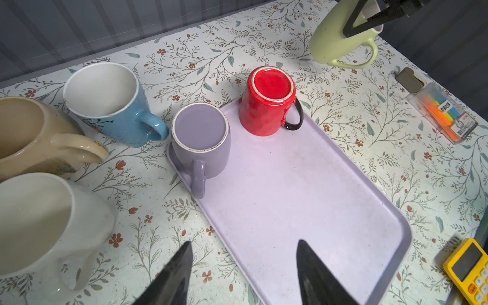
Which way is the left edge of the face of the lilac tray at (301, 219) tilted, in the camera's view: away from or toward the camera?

toward

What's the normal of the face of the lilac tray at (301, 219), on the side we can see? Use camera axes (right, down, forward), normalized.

(0.14, -0.41, -0.90)

